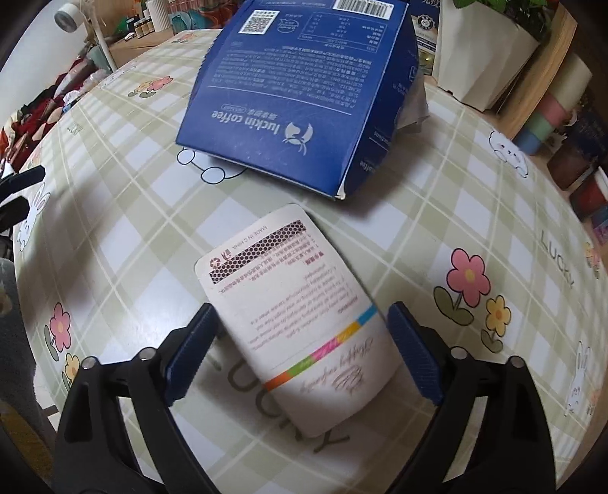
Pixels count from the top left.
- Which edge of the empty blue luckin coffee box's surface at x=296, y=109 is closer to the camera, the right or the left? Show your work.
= Normal (right, down, forward): x=-0.21, y=0.15, z=-0.97
Result: the right edge
